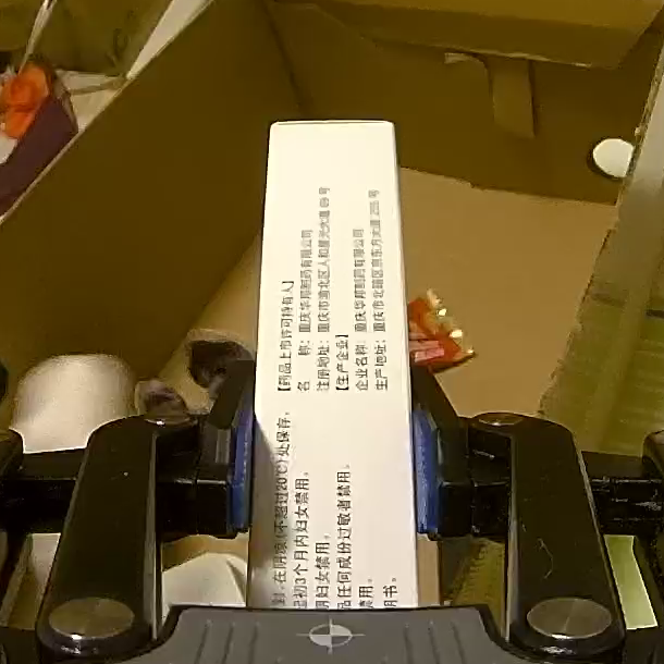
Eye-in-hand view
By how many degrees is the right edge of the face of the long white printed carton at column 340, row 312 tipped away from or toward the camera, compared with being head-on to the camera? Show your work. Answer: Normal (right, down, forward): [-0.04, -0.47, -0.88]
Result: Toward by 2°.
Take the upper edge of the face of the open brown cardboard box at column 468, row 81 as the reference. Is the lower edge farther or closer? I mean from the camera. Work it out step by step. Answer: Normal (right, down, forward): [-0.48, 0.78, -0.41]
Result: Farther.
